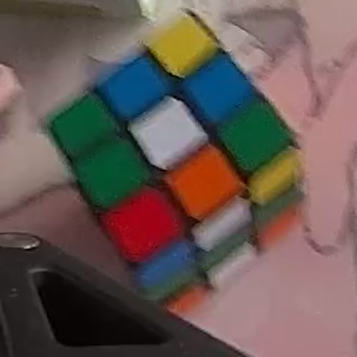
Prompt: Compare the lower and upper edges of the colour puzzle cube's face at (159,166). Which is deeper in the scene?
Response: upper

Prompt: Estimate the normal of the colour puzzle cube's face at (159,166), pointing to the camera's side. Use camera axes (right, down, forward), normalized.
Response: [-0.13, -0.40, -0.91]

